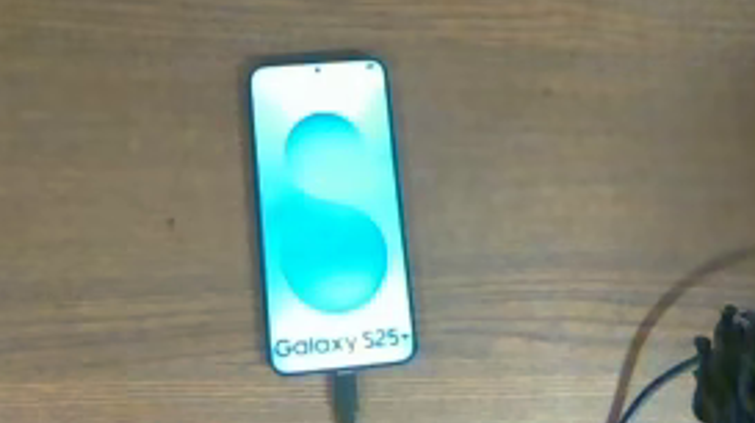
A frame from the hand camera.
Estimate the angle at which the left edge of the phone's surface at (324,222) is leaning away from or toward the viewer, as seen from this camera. 8 degrees toward.
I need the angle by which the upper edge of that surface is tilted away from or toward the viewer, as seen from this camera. 3 degrees away.
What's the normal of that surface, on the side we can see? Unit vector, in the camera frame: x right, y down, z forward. x=0.19, y=-0.06, z=-0.98
